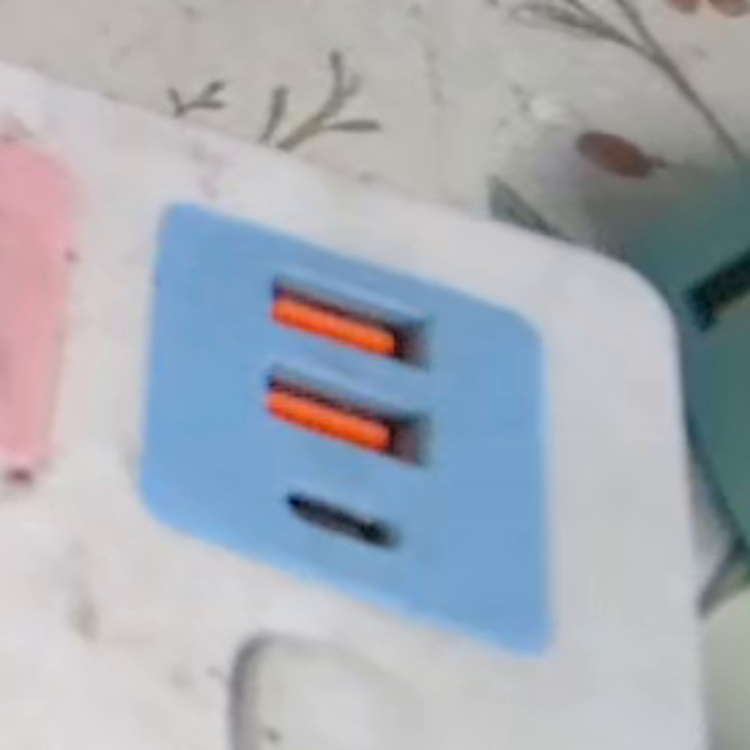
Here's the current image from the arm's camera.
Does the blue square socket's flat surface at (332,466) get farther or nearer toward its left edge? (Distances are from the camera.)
nearer

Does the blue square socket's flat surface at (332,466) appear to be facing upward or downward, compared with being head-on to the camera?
up

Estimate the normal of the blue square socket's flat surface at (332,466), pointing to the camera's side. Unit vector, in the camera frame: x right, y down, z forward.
(0.52, -0.46, -0.72)

